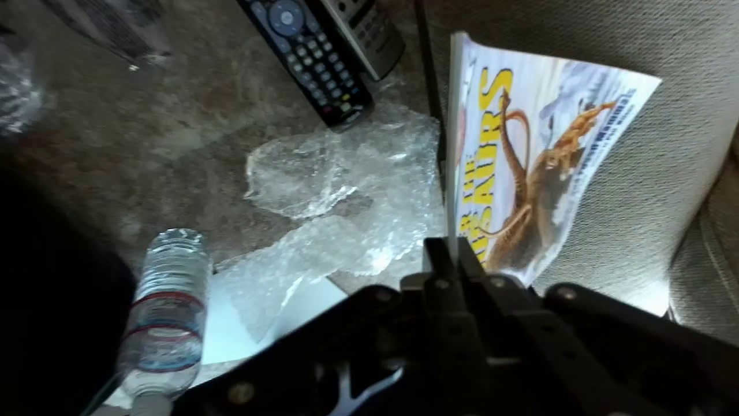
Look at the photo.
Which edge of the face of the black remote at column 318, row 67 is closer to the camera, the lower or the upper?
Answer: Upper.
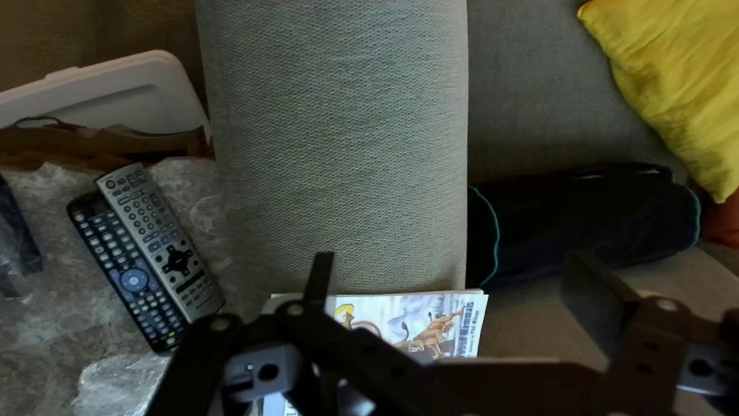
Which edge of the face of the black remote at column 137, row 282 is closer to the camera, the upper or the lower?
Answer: Upper.
